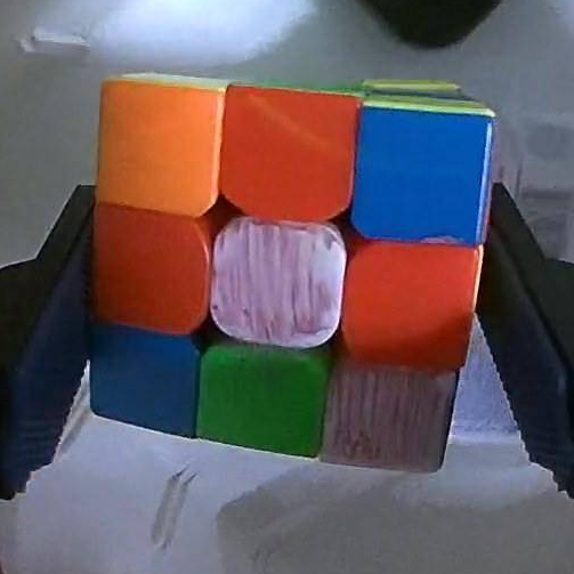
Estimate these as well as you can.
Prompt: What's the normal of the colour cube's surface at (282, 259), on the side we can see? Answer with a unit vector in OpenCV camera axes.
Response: (-0.17, 0.32, -0.93)

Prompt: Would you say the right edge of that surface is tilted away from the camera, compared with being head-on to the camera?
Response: nope

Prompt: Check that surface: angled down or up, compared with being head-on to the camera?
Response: down

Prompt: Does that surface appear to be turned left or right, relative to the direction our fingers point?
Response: left

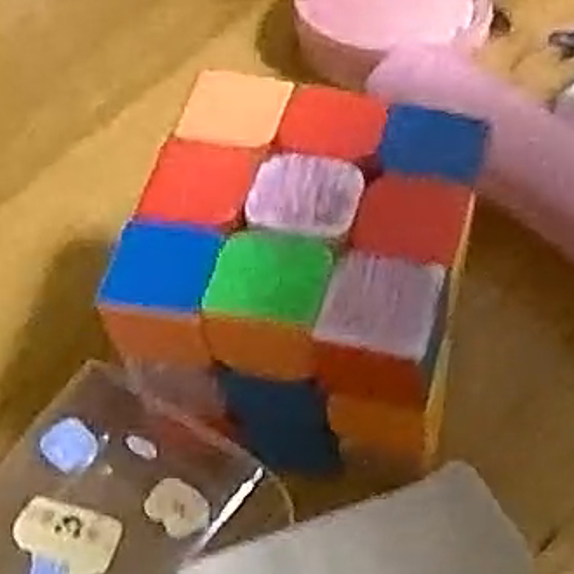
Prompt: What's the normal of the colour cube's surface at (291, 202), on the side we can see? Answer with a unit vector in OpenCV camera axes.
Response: (-0.07, -0.57, -0.82)

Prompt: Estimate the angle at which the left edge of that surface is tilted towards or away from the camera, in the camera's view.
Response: away from the camera by 5 deg

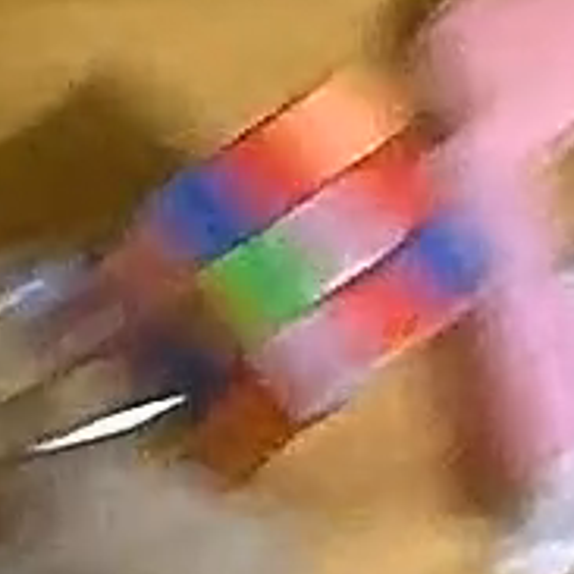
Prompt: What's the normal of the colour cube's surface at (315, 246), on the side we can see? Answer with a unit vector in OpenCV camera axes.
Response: (0.36, -0.36, -0.86)

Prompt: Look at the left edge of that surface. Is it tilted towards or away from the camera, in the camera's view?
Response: towards the camera

